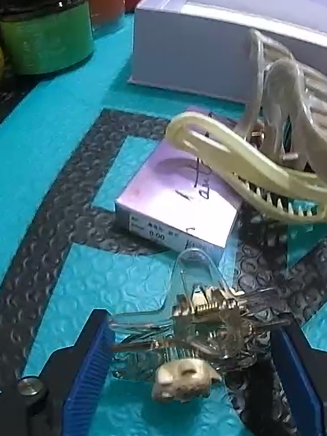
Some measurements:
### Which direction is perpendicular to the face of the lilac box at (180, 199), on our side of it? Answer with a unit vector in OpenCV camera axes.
[0.08, -0.60, -0.80]

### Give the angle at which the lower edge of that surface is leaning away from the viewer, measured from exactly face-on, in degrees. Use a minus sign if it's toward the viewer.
-40

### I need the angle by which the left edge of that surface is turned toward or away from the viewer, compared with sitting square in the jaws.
7° toward

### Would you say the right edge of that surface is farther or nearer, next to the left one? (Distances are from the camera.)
Farther

